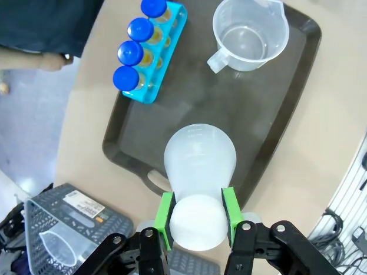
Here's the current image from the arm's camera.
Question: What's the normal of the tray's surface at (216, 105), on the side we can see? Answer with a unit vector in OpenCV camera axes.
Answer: x=-0.17, y=0.19, z=-0.97

